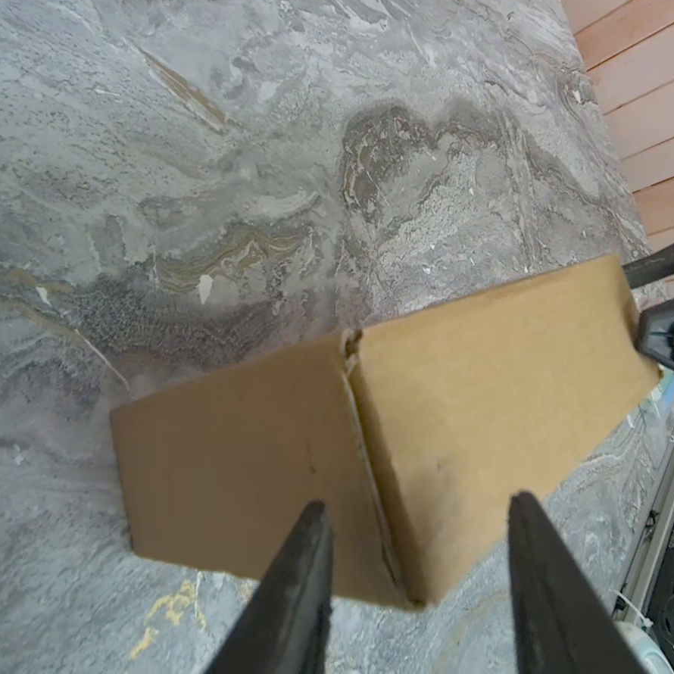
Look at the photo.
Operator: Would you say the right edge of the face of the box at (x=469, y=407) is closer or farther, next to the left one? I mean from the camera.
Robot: Farther
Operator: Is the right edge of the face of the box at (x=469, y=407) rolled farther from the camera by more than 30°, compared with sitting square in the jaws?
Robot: Yes
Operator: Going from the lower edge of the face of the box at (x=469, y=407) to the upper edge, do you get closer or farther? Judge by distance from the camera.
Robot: Farther
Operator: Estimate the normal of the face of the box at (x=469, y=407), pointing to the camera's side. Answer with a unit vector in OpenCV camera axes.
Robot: [0.63, -0.20, -0.75]
